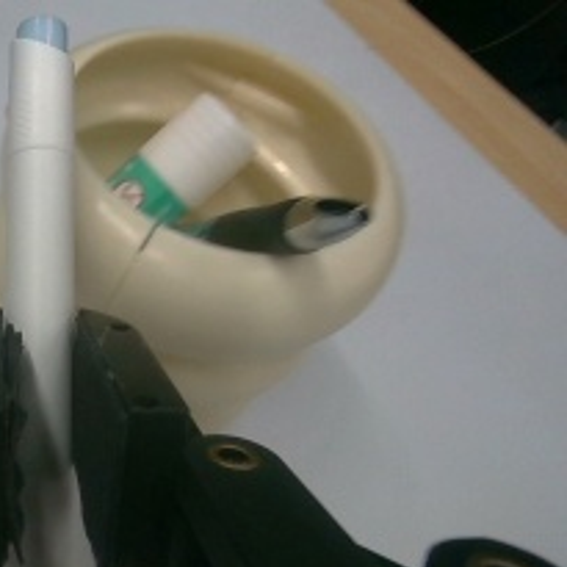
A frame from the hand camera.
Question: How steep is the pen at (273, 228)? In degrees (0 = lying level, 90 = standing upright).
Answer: 52°.

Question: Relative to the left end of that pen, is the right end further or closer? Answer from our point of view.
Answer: Closer.

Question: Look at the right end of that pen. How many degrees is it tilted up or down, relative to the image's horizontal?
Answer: Up by 5°.

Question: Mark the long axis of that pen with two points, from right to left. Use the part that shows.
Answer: (369, 220) and (187, 235)

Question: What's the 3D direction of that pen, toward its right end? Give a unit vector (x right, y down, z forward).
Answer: x=0.66, y=0.04, z=-0.75

